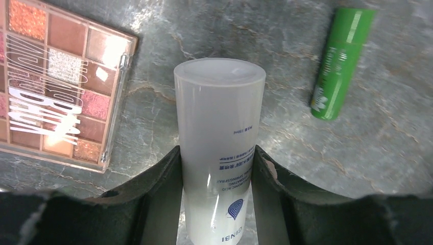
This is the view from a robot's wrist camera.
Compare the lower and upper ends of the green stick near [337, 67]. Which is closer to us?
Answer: The upper end
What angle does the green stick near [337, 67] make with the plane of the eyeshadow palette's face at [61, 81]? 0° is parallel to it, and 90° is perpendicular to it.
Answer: 1 degree
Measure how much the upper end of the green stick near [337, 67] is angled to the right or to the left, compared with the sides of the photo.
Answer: To the right by 17 degrees
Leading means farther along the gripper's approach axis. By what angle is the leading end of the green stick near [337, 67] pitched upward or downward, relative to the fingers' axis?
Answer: Upward by 68 degrees
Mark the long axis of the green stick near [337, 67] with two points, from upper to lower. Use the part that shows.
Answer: [355, 8] and [321, 119]
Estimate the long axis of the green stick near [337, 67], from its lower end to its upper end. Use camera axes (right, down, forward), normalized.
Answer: (0.05, -0.88, -0.48)
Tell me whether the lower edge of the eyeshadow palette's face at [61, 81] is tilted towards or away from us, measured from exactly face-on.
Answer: Away from us
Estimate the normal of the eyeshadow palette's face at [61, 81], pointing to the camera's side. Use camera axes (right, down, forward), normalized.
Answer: (0.09, 0.47, -0.88)
